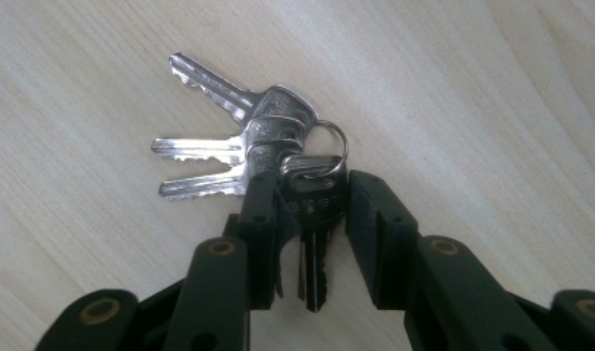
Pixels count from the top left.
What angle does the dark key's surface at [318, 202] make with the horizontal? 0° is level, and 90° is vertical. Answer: 9 degrees
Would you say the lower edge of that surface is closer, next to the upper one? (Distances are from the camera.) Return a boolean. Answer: false
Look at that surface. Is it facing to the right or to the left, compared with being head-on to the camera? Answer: to the right
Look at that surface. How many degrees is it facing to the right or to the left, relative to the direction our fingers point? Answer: to the right by 7 degrees
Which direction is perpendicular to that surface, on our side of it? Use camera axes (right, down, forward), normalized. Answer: x=0.17, y=0.18, z=-0.97
